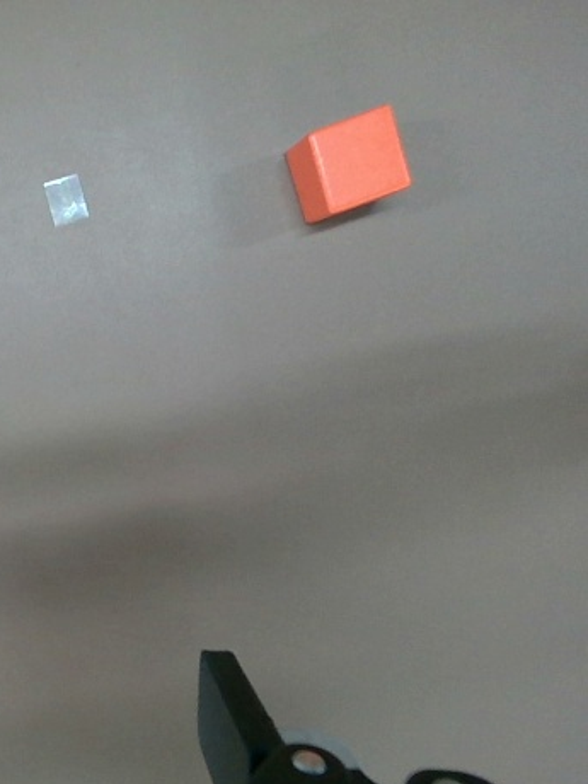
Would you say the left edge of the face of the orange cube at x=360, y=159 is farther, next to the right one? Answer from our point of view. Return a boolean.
false
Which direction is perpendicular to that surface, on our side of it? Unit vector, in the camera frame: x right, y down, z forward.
x=0.26, y=0.11, z=-0.96
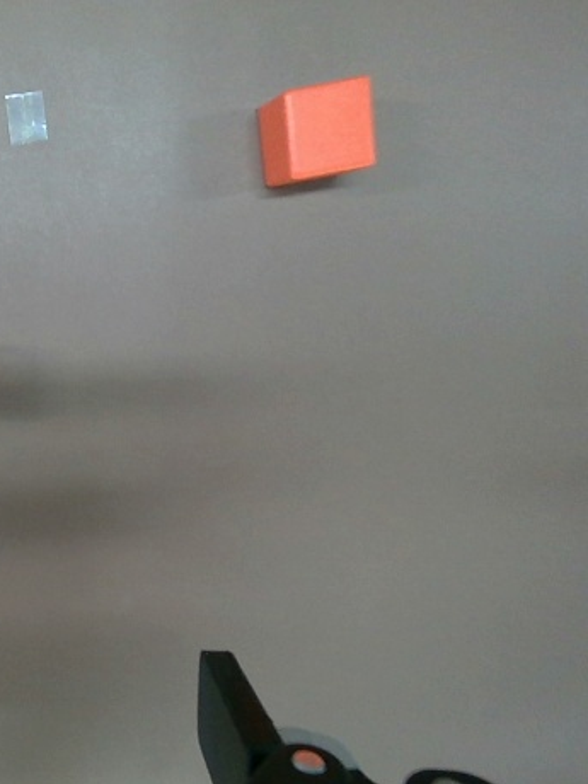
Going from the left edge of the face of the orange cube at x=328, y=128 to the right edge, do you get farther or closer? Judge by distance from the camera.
farther
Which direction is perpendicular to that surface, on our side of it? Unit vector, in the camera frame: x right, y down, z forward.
x=0.33, y=0.20, z=-0.92
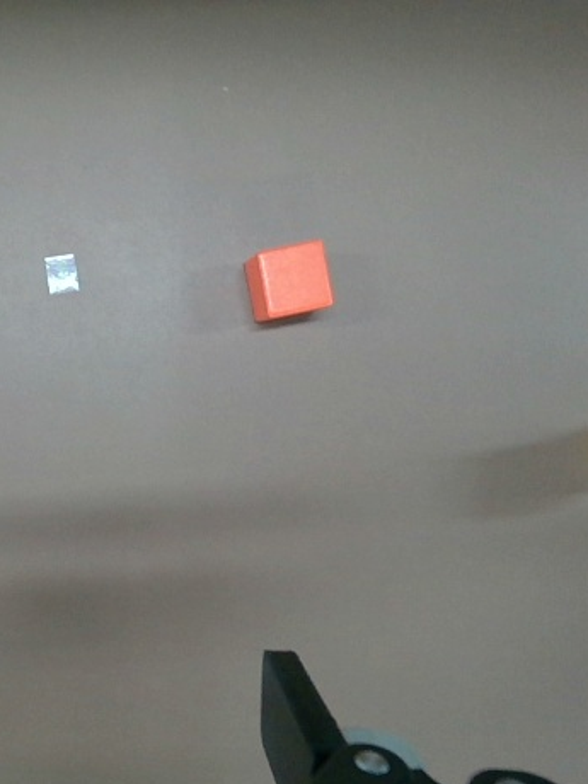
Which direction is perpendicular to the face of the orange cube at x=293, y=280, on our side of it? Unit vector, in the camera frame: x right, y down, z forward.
x=0.25, y=0.03, z=-0.97
